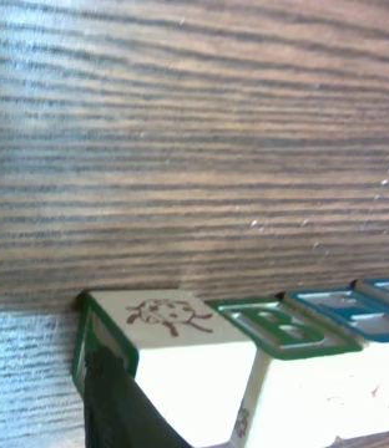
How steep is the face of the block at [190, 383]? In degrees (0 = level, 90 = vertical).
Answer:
6°.
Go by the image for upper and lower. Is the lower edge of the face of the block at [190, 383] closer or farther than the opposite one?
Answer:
Farther.
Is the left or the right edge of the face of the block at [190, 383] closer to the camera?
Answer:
Left.
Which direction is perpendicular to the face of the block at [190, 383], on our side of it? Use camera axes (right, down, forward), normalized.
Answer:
[0.58, 0.19, -0.79]
